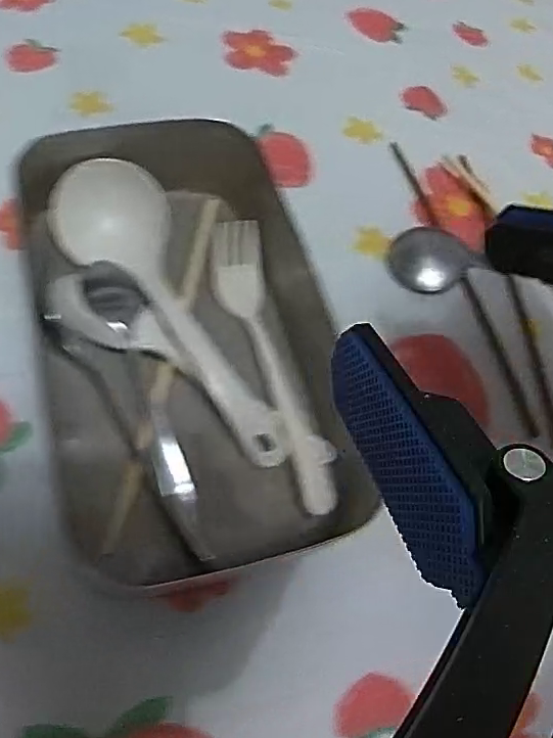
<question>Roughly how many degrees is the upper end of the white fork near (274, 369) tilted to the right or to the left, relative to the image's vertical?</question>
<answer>left by 22°</answer>
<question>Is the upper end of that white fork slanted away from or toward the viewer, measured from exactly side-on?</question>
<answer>away</answer>
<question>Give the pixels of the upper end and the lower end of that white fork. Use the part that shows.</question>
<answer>(214, 225) and (329, 513)</answer>
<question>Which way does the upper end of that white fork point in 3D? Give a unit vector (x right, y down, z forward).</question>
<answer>x=-0.36, y=-0.87, z=0.35</answer>
